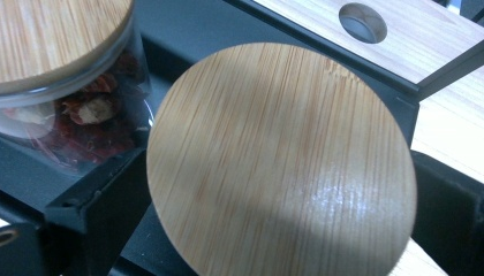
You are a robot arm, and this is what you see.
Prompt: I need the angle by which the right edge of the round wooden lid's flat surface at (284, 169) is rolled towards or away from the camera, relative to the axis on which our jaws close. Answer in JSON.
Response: {"direction": "away", "degrees": 6}

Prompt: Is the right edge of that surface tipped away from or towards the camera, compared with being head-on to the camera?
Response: away

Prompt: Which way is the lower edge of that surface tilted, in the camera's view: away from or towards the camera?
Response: towards

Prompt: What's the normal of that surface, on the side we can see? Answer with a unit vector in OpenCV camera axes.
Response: x=0.12, y=-0.35, z=-0.93

